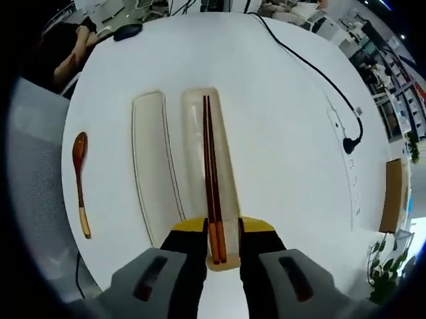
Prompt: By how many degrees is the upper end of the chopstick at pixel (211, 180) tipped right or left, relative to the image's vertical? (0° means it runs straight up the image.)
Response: left by 5°

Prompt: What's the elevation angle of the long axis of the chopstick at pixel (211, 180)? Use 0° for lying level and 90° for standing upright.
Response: 1°

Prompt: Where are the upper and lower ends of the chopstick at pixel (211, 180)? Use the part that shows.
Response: (205, 95) and (220, 263)

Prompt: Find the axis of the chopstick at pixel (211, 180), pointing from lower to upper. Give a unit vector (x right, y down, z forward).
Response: [-0.08, -0.97, 0.21]

